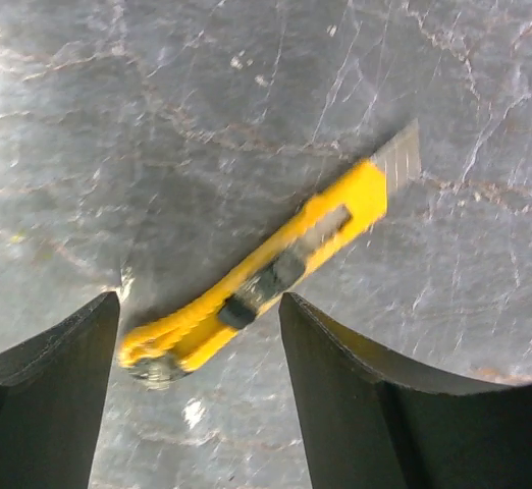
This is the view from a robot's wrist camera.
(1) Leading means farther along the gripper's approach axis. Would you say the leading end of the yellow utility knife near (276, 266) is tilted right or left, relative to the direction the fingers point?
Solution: right
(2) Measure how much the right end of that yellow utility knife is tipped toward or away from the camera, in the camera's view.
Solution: 1° away
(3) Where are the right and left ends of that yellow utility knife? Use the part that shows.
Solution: (430, 136) and (135, 385)
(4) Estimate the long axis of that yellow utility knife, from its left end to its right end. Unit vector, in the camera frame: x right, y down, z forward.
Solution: (0.76, -0.65, 0.04)
